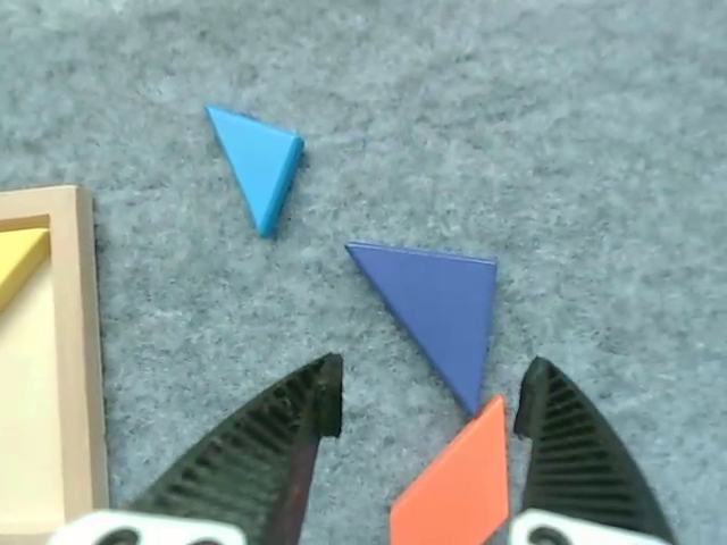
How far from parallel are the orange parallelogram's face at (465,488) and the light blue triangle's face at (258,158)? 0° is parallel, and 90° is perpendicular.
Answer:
2 deg
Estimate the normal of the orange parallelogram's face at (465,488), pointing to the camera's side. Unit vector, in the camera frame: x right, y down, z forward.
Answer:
x=-0.14, y=-0.08, z=-0.99
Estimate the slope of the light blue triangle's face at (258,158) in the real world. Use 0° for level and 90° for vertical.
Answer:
2 deg
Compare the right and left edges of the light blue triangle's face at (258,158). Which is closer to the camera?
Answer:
the right edge
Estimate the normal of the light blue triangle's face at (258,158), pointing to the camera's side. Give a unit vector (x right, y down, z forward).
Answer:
x=-0.15, y=-0.05, z=-0.99
